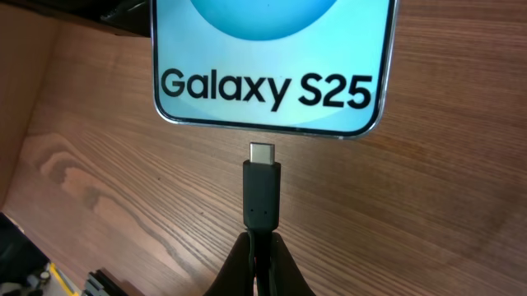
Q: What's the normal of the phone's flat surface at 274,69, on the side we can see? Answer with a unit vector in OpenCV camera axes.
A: [-0.23, 0.19, -0.95]
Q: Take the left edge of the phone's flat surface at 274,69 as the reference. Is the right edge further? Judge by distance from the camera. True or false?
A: false
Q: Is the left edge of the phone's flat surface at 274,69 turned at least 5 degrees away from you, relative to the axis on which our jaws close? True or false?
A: true
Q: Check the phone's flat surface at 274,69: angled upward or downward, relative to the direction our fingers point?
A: upward
